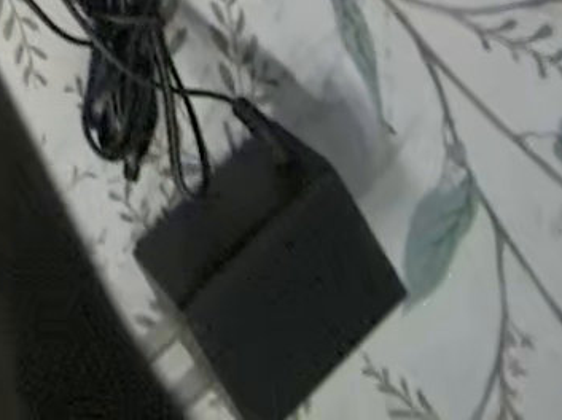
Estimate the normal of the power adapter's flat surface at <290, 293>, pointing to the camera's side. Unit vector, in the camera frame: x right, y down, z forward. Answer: (0.49, 0.37, -0.79)
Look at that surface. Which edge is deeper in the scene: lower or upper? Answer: Lower
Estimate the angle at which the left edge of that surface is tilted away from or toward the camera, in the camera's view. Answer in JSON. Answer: {"direction": "toward", "degrees": 32}
